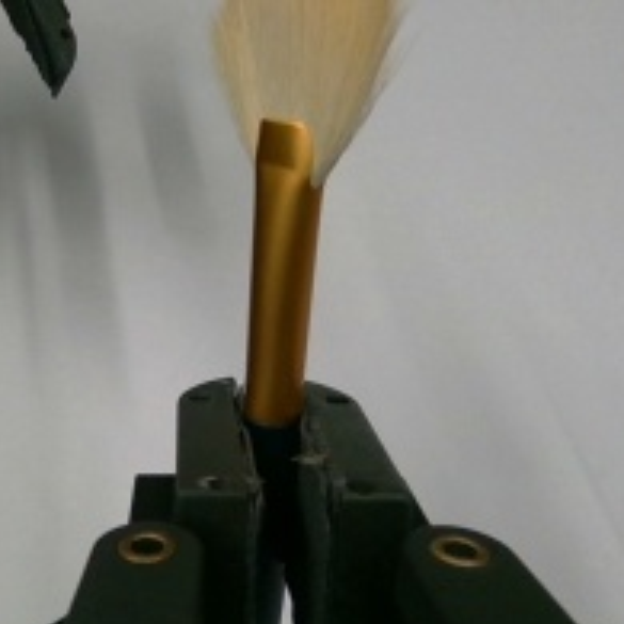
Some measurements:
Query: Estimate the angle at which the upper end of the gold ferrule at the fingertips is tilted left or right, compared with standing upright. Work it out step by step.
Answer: Ends: upper (292, 123); lower (276, 424)
Axis, lower to upper (right, down, forward): (0.06, -0.94, -0.34)
Up: (0.04, -0.61, -0.79)
Result: 2 degrees right.
